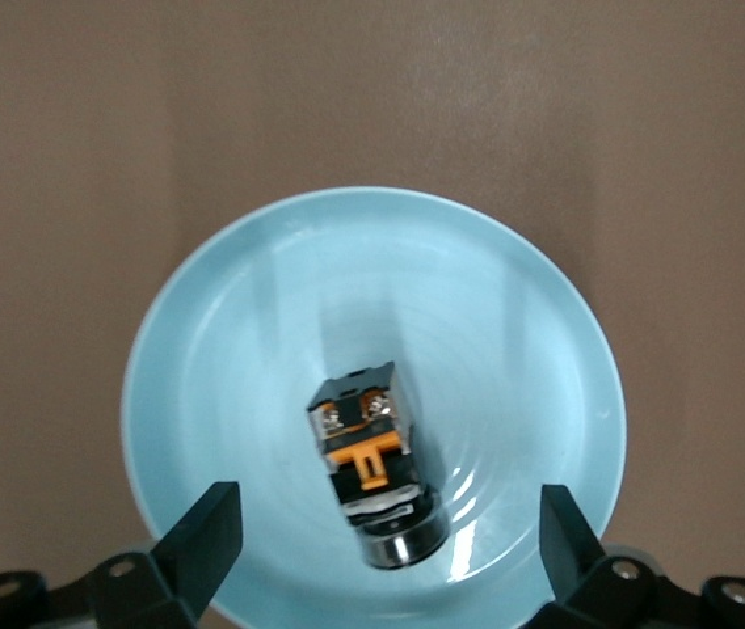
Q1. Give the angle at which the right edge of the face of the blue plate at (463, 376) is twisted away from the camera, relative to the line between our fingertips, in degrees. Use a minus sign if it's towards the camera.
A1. -2

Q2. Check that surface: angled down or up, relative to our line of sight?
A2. Down.

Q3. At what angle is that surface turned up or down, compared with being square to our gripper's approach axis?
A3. 3° down.

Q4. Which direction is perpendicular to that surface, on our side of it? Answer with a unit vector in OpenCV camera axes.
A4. [-0.13, 0.13, -0.98]

